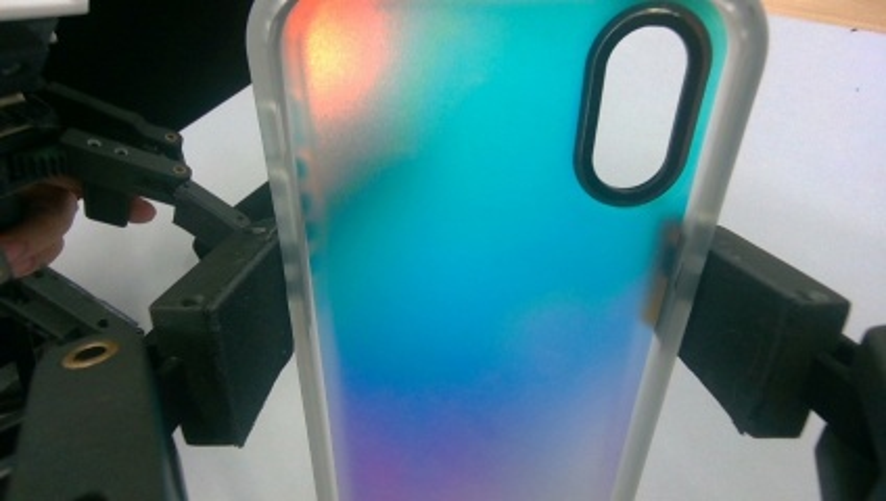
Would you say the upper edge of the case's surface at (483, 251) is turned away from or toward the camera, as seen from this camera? toward the camera
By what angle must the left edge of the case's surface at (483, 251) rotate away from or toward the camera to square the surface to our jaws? turn it 4° toward the camera
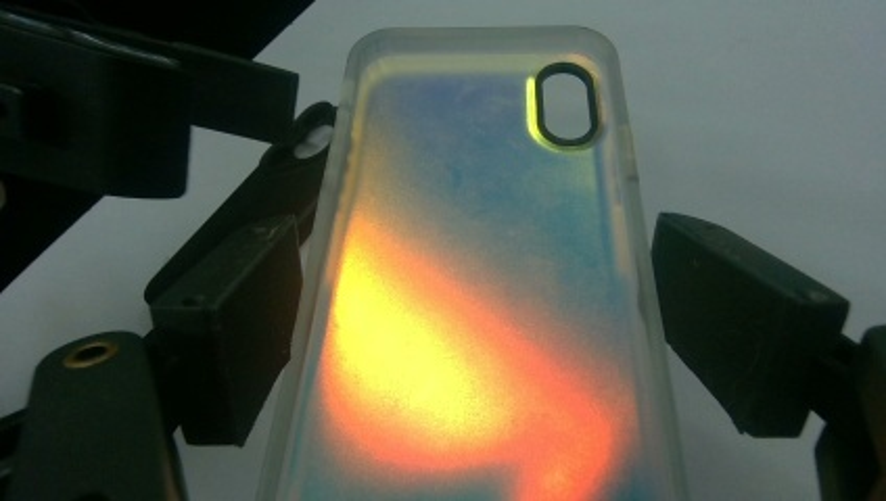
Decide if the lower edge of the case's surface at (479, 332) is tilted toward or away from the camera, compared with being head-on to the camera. toward the camera
